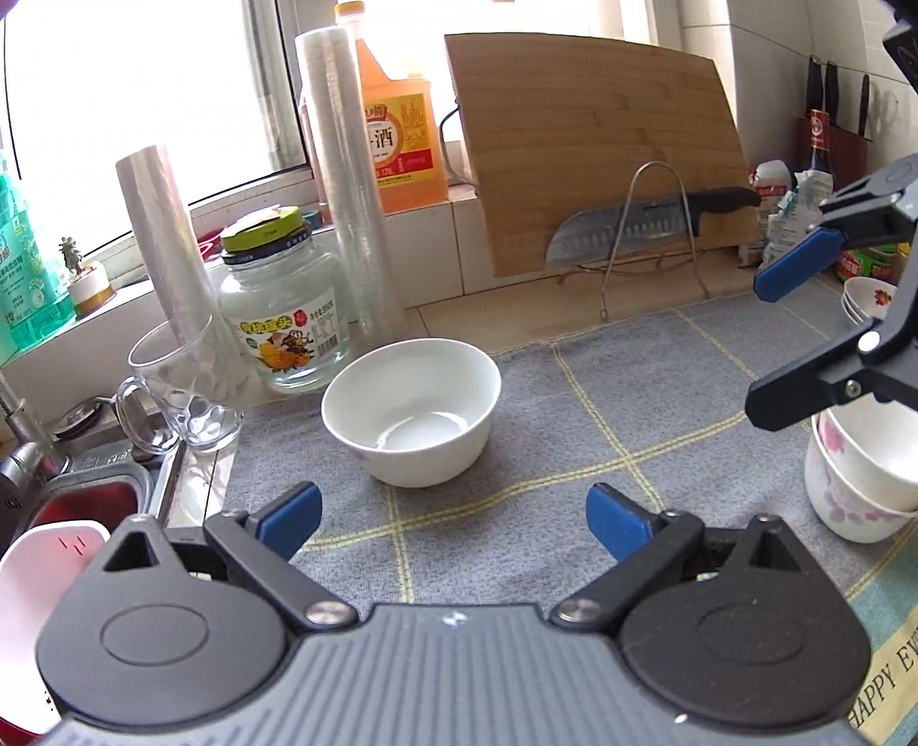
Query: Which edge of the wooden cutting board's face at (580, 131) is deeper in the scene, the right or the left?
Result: The right edge.
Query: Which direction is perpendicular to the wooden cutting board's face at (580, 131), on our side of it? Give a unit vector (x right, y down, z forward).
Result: x=0.18, y=0.18, z=-0.97
